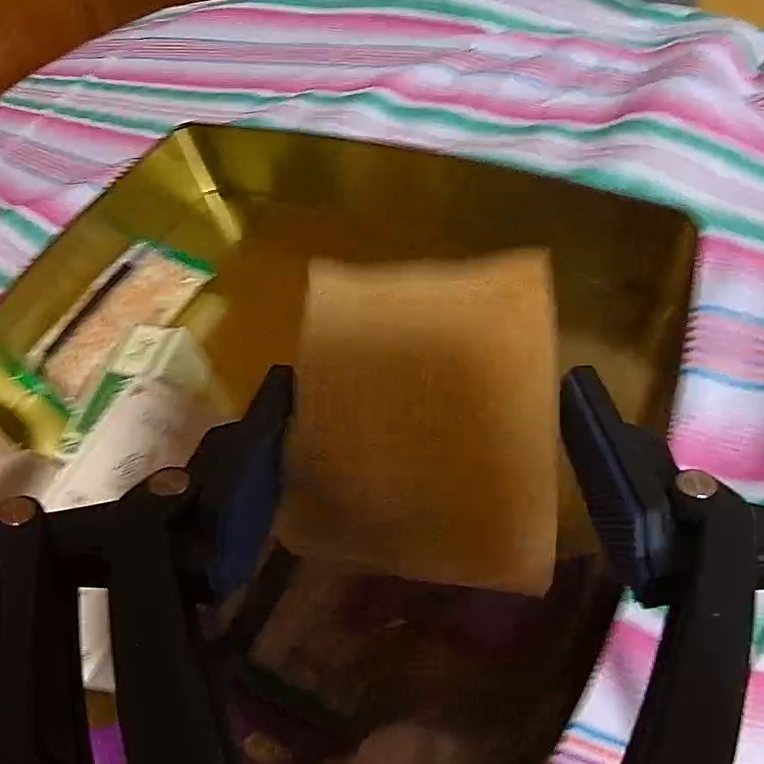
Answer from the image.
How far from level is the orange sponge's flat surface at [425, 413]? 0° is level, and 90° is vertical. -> 14 degrees
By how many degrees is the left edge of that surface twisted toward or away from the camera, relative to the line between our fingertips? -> 6 degrees away
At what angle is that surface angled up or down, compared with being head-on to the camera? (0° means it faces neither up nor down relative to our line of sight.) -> 11 degrees up
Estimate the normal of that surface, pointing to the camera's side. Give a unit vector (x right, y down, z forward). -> (-0.18, -0.25, -0.95)
